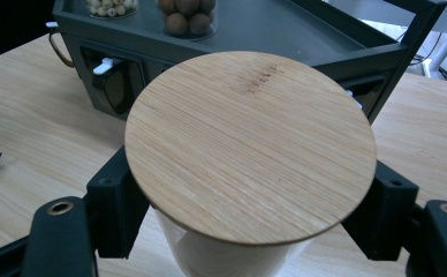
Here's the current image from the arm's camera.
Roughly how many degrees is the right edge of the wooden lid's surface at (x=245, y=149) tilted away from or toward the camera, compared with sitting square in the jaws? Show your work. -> Normal (right, down, forward): x=0.02, y=-0.62, z=-0.79
Line between the fingertips: x=1.00, y=0.01, z=0.04
Result: Toward the camera by 1 degree
